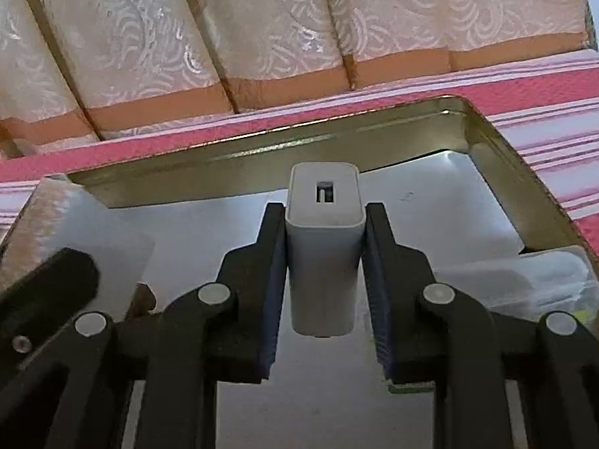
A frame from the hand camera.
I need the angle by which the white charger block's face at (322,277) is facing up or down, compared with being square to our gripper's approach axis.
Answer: 3 degrees down.
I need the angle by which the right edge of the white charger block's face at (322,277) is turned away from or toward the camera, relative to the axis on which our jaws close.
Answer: 1 degree toward.
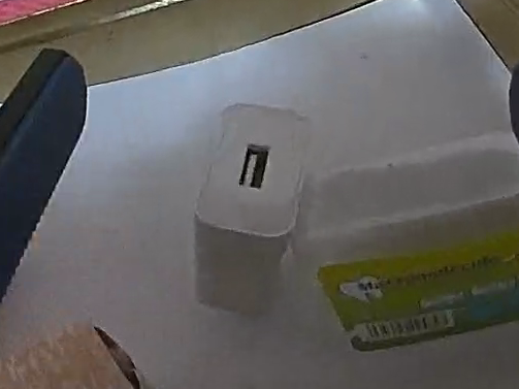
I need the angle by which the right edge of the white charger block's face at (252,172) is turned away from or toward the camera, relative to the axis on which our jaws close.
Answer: 6 degrees away.
